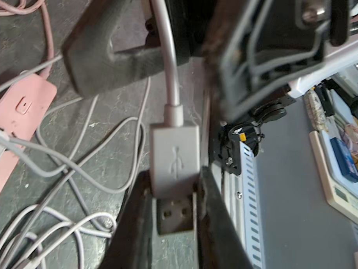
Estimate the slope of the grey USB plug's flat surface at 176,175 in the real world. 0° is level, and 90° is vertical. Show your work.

Normal (right, down, forward): x=0.16, y=0.21, z=-0.96
Up: x=0.63, y=-0.35, z=-0.69
Result: 46 deg

